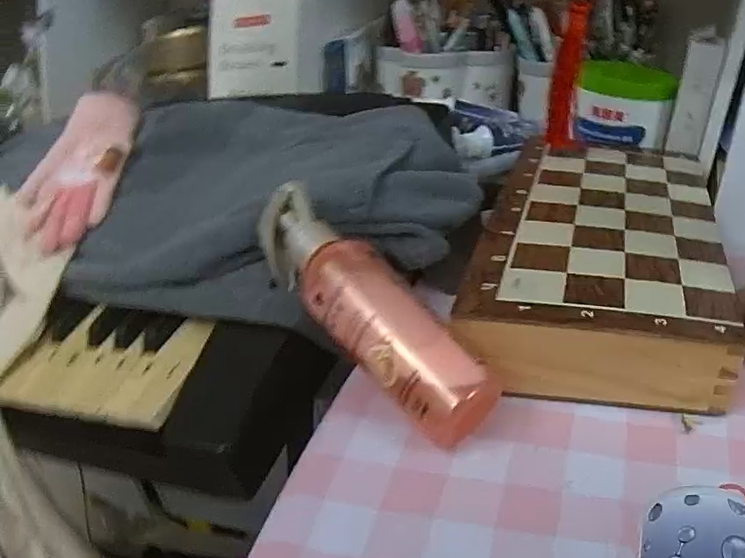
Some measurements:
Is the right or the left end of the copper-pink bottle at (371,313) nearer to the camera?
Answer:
Right
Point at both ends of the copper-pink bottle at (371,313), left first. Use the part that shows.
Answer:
(264,204) and (483,419)
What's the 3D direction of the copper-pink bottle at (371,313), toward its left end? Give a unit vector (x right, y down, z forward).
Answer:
x=-0.61, y=-0.57, z=0.55
